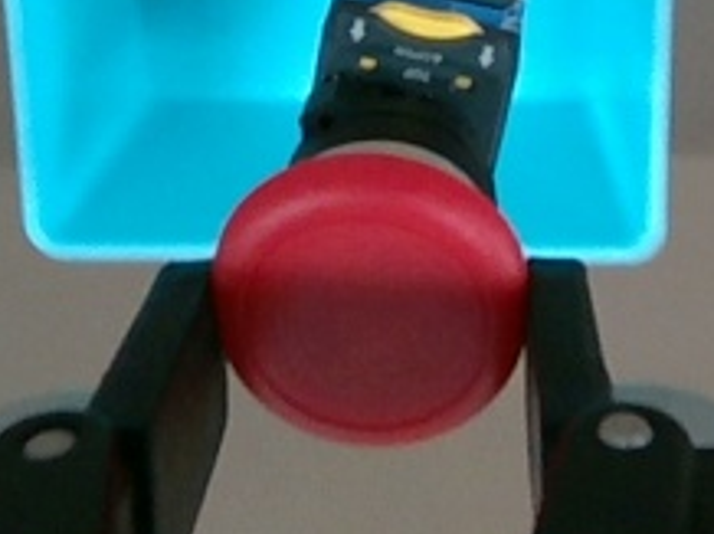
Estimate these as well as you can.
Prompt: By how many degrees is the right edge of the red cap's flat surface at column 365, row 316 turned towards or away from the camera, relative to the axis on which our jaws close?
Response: Towards by 2°.

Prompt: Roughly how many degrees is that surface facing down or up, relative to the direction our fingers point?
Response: Down by 7°.

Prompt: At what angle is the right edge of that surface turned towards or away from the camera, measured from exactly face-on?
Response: Towards by 6°.

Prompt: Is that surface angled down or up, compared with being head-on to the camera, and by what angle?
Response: Down by 32°.

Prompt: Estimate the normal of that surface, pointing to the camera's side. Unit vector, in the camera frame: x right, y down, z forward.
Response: (-0.10, 0.50, -0.86)

